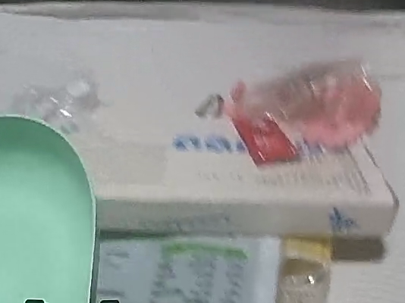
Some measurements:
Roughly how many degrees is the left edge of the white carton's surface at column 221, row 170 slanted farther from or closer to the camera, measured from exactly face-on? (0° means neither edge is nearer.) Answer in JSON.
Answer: {"direction": "closer", "degrees": 2}
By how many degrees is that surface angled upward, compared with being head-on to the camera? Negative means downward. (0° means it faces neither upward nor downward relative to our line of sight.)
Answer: 60
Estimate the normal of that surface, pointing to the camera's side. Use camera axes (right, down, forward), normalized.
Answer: x=-0.01, y=-0.88, z=-0.47
